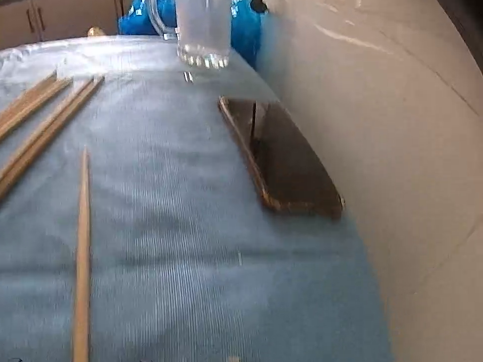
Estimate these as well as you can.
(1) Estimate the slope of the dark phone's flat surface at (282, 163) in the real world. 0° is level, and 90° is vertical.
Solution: 4 degrees
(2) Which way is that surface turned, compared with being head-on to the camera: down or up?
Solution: up
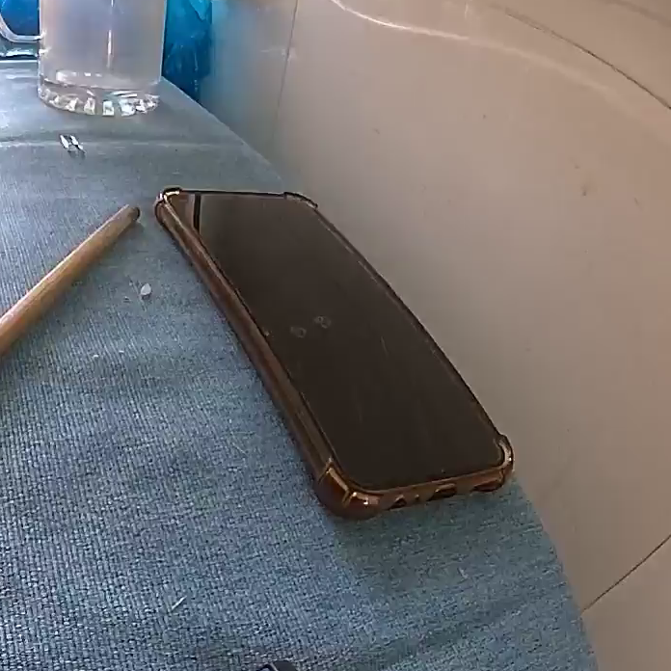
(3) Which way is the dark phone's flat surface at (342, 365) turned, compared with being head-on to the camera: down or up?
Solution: up
